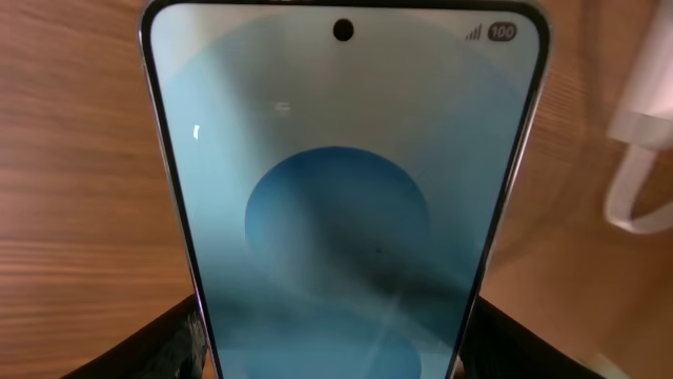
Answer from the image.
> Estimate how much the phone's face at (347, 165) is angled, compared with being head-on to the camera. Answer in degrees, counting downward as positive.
21
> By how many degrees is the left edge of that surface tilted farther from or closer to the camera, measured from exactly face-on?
Closer to the camera by 3°.
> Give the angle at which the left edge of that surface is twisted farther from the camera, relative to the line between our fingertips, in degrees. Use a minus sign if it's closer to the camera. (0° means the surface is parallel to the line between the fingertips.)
-1
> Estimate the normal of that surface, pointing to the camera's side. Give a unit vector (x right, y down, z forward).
(0.01, 0.42, -0.91)
